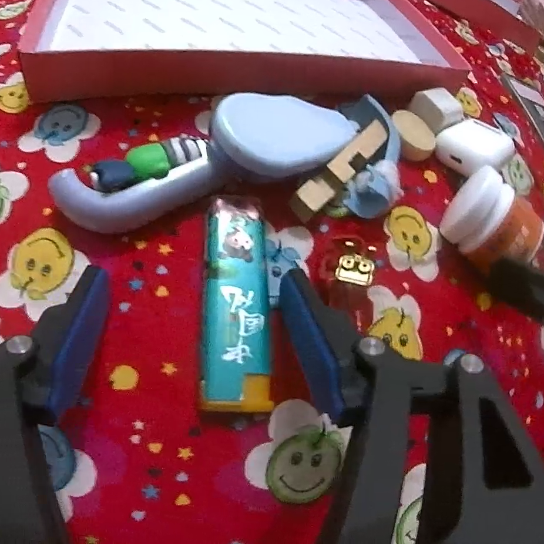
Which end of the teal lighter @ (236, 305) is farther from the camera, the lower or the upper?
Upper.

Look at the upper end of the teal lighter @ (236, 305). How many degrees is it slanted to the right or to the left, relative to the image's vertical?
Left by 1 deg.

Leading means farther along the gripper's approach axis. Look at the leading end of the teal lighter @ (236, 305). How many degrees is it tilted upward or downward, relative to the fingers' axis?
Up by 38 deg.

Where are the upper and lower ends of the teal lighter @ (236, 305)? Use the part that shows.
(232, 196) and (237, 413)

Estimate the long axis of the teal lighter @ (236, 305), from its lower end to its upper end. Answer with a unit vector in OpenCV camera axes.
x=-0.08, y=-0.93, z=0.37

